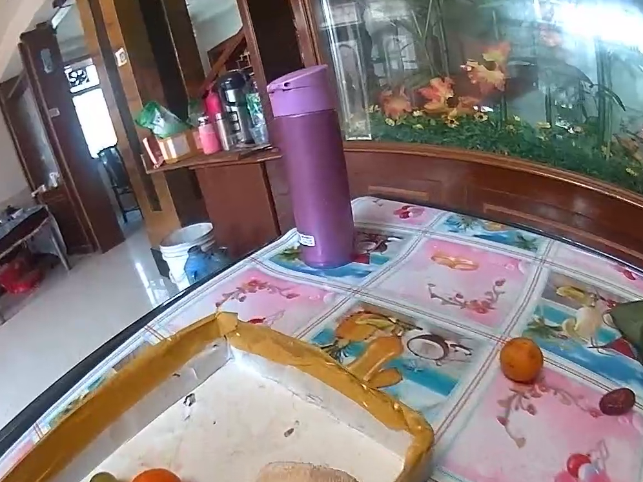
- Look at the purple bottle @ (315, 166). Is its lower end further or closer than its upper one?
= Further
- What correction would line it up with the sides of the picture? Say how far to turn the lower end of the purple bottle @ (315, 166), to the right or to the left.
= Turn it 13° to the left
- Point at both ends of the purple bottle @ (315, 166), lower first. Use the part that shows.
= (337, 267) and (290, 69)
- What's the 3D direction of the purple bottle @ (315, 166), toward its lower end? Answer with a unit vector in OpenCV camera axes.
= x=0.19, y=0.92, z=0.36
